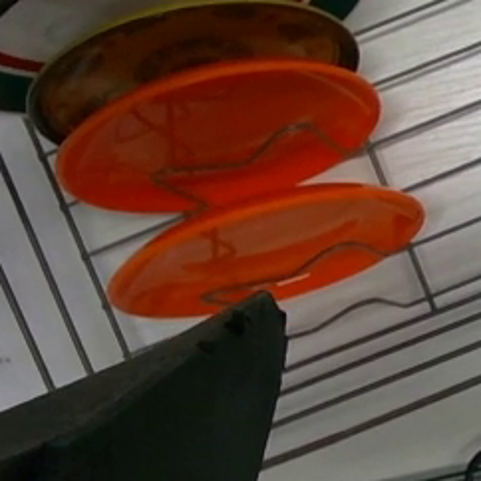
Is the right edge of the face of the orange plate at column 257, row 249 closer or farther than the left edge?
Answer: farther
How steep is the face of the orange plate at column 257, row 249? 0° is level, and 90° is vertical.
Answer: 67°
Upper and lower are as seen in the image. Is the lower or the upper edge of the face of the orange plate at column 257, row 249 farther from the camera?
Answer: lower
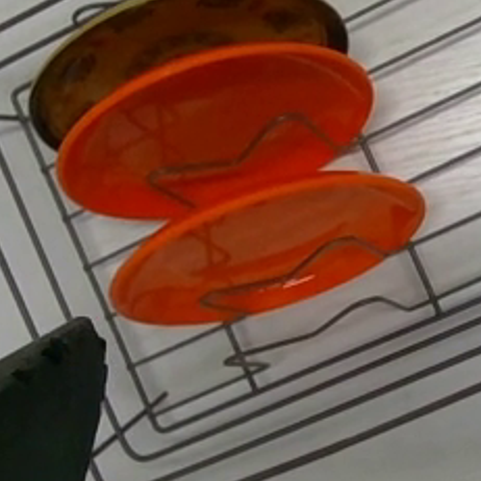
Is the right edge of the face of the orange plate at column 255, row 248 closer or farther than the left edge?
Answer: farther
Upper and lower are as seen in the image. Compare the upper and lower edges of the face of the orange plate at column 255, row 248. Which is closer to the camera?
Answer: upper
